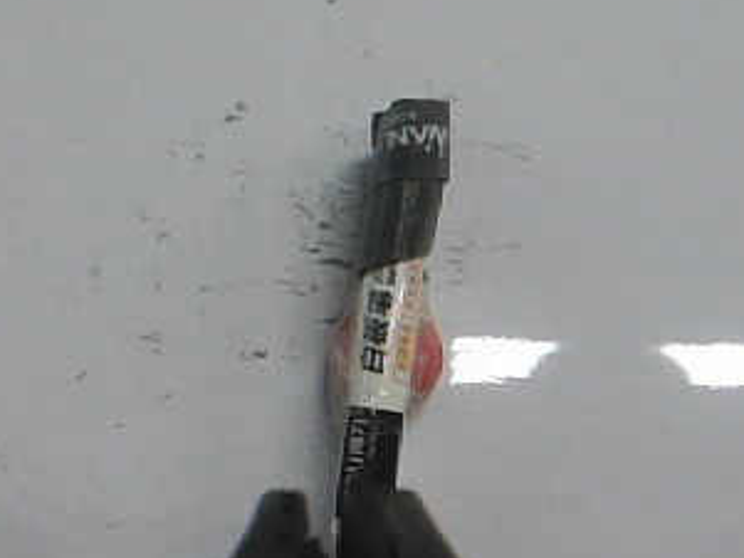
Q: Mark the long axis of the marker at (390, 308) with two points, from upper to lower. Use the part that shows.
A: (419, 98) and (361, 518)
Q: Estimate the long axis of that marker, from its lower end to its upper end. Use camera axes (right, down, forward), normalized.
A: x=0.13, y=-0.99, z=-0.08
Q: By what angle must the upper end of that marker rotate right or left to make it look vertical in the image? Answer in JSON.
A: {"turn": "left", "degrees": 8}
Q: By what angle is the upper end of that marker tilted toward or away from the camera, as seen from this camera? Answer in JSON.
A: {"direction": "toward", "degrees": 6}
